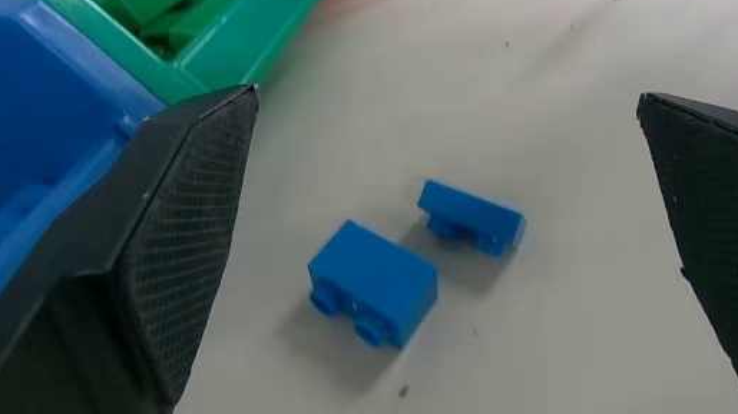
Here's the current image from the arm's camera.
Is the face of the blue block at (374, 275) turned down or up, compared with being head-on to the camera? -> up
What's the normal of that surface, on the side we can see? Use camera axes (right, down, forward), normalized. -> (-0.07, -0.64, -0.77)
